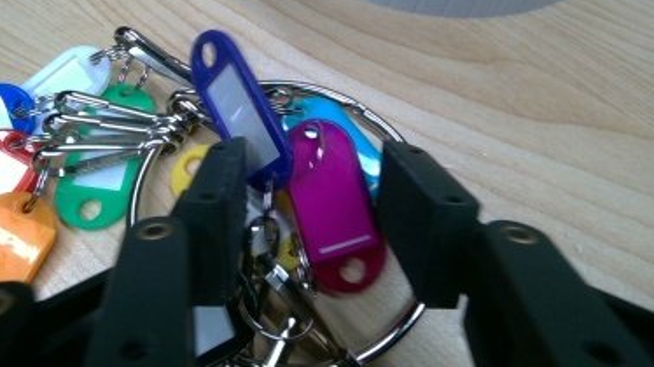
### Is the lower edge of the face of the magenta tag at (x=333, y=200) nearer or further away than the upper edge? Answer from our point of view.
nearer

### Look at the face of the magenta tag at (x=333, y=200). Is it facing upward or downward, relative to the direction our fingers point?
up

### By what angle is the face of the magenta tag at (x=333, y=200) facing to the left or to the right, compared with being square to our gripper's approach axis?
1° right

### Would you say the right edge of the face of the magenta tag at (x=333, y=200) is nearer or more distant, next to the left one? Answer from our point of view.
more distant

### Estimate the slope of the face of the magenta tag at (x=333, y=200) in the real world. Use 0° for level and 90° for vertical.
6°

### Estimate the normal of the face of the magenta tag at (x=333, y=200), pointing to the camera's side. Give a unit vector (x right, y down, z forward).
(0.14, -0.26, -0.95)

